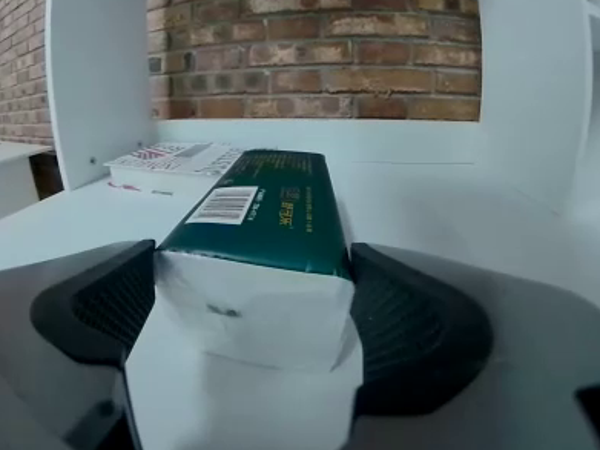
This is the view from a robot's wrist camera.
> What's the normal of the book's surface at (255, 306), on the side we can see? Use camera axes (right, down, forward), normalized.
(0.02, 0.46, -0.89)
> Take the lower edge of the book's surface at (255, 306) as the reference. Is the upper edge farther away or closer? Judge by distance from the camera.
closer
